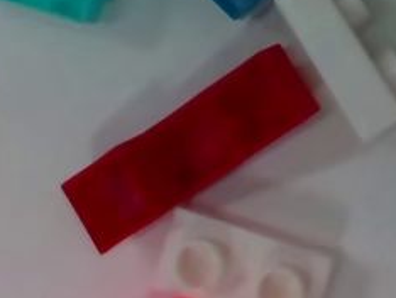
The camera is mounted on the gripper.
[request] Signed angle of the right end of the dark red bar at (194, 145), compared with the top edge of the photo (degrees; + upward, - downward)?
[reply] 34
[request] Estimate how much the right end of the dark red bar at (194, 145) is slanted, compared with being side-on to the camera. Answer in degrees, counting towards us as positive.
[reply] 14
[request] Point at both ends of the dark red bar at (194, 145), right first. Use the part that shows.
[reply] (299, 74) and (82, 221)
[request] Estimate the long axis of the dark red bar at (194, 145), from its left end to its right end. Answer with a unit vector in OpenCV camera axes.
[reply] (0.81, -0.53, -0.24)
